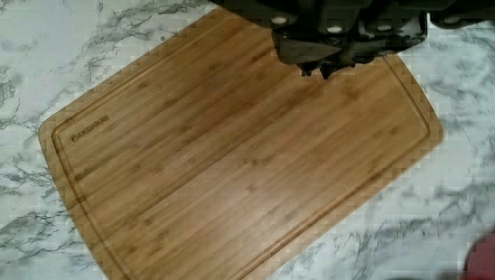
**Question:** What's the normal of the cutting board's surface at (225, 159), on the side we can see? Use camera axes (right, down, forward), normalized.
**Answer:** x=-0.01, y=-0.16, z=-0.99

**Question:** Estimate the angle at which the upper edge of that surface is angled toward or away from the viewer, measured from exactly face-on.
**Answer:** 6° away

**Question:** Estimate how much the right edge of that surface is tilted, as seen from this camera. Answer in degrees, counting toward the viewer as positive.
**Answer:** 4

